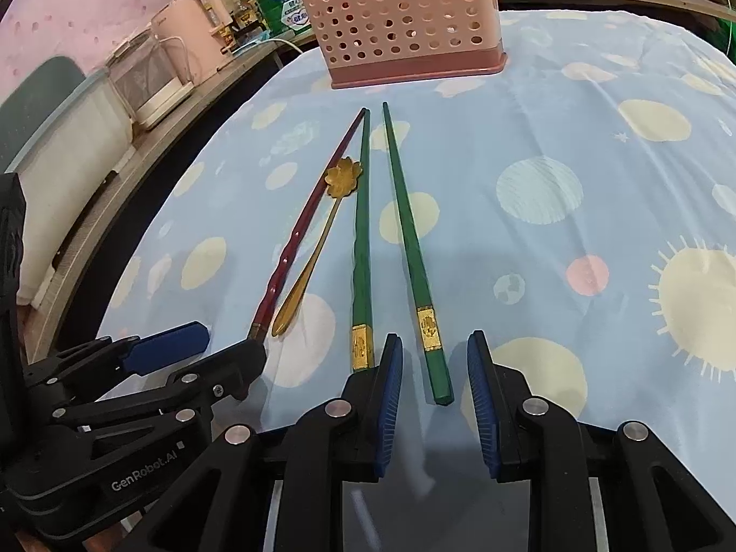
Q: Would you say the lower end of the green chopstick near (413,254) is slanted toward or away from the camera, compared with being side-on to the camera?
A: toward the camera
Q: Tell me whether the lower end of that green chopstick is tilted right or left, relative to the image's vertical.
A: right
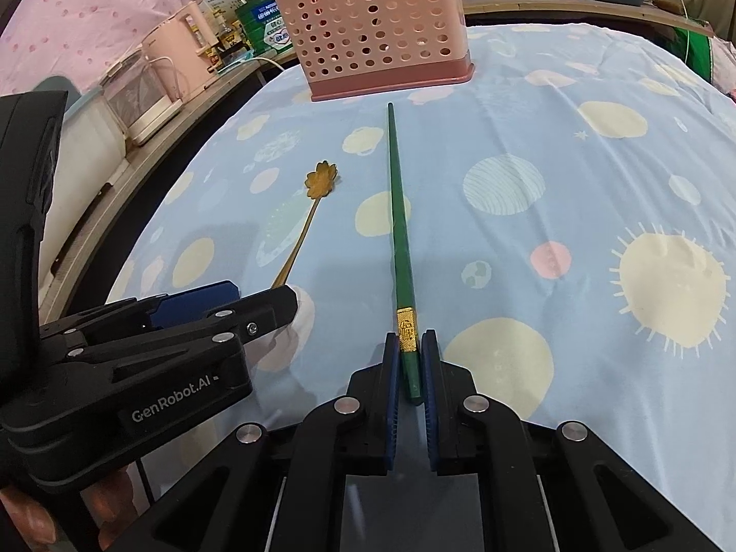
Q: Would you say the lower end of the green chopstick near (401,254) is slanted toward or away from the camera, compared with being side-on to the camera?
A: toward the camera
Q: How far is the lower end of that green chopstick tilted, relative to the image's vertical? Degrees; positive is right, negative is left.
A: 4
